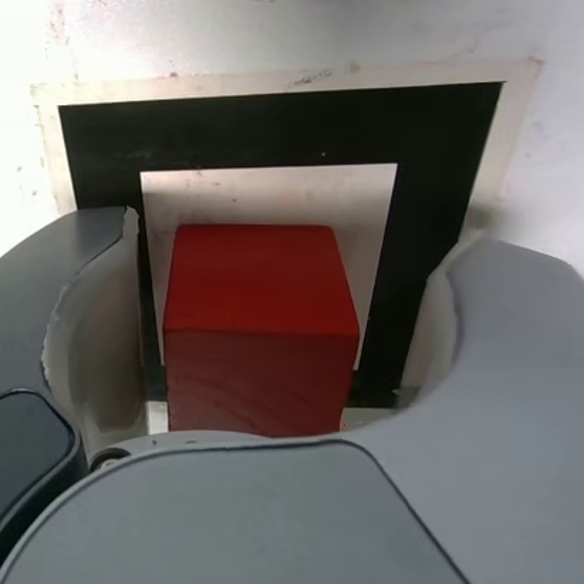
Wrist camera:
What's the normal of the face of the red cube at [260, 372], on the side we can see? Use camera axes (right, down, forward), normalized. x=0.07, y=0.58, z=-0.81
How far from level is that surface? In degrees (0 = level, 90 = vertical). 4 deg
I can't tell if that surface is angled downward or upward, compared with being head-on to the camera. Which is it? downward
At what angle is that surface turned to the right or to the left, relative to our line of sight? to the right by 1 deg
